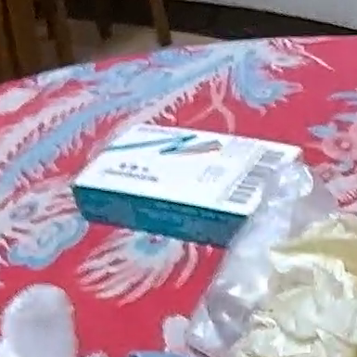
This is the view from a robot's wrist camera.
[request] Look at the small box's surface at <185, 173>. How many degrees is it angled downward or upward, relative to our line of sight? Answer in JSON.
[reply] {"direction": "up", "degrees": 55}
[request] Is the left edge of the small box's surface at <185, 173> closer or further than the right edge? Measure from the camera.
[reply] Further.
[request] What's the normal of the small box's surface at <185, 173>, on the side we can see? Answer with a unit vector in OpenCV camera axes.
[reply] x=-0.17, y=-0.81, z=-0.56
